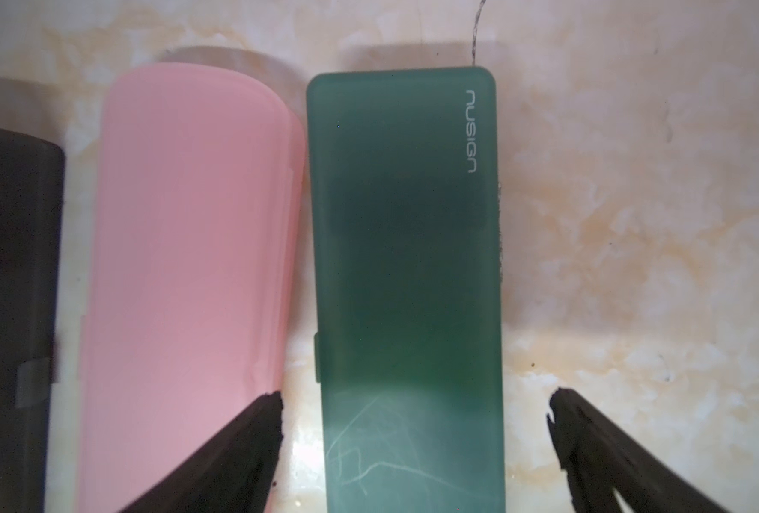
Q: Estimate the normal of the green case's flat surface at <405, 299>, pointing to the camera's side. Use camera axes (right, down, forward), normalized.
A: (-0.13, 0.06, -0.99)
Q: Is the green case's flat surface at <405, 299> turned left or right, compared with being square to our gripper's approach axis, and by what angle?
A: Left by 1°.
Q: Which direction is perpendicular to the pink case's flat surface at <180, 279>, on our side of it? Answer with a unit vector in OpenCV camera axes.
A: (-0.10, 0.05, -0.99)
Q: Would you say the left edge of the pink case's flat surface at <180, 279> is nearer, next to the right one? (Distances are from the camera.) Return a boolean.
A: False
